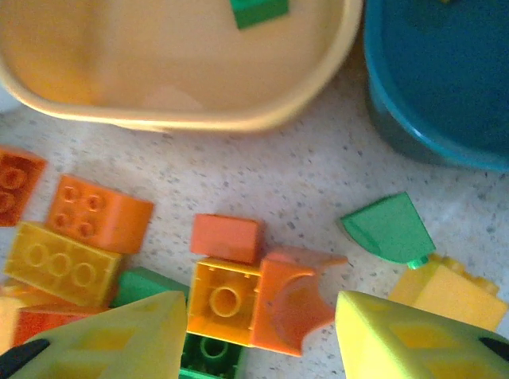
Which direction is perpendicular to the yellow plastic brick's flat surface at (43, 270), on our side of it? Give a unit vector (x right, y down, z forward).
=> (-0.16, -0.10, -0.98)
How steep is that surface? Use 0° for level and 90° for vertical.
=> 3°
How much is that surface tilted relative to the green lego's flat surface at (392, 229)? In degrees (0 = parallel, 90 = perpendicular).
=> 1°
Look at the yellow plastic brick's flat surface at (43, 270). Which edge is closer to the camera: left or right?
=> right
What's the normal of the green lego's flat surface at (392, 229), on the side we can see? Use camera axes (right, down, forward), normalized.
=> (-0.16, -0.08, -0.98)
